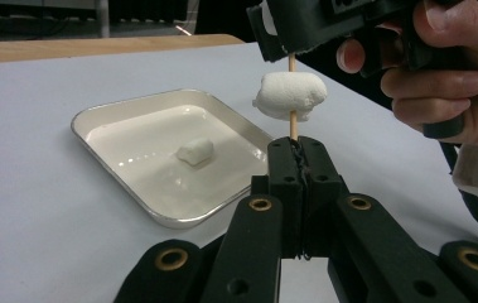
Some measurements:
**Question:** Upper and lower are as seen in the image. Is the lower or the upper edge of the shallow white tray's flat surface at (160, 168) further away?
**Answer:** upper

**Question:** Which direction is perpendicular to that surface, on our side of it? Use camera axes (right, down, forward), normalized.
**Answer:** (0.23, -0.76, -0.61)

